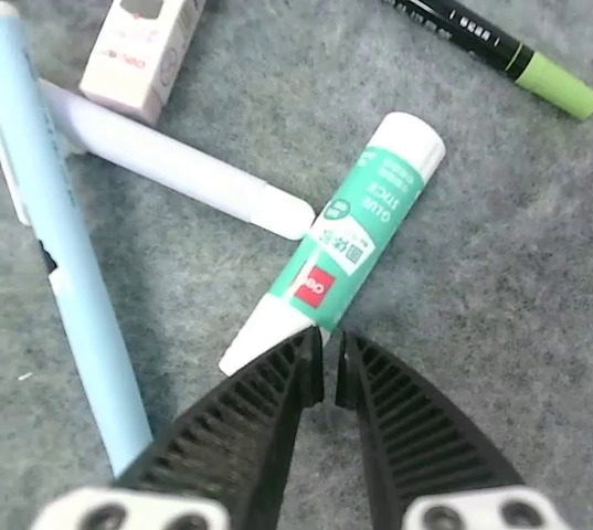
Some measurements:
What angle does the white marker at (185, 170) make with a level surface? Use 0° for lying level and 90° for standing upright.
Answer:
2 deg
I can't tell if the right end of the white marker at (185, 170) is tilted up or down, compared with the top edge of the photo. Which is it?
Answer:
down
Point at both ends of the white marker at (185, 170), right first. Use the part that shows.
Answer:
(310, 226) and (32, 102)
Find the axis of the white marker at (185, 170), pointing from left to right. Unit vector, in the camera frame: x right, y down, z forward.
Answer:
[0.91, 0.40, -0.01]
